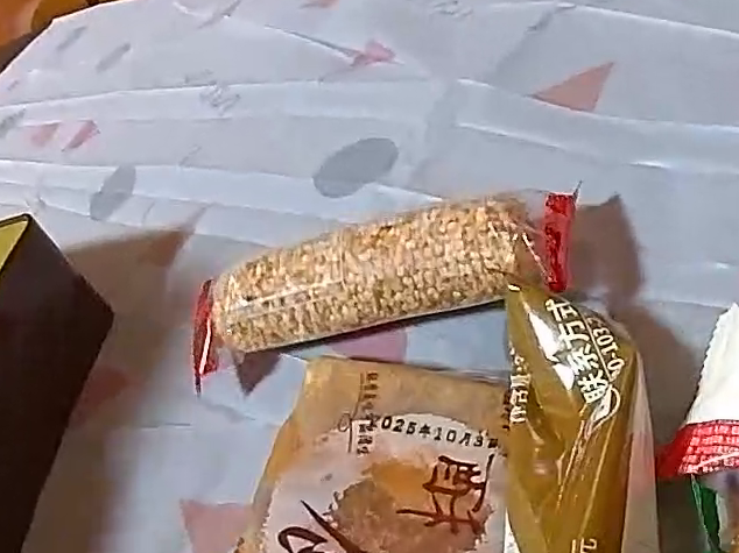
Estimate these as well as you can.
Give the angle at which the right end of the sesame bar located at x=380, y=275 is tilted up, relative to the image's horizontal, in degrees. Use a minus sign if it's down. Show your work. Ends: right x=581, y=232; left x=183, y=329
Result: 14
